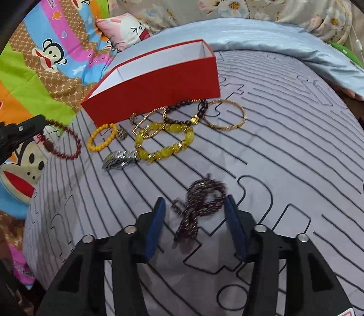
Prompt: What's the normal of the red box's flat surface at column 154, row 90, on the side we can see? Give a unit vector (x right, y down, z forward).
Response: (0.01, 0.82, -0.57)

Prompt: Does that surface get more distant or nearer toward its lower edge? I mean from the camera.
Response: More distant.

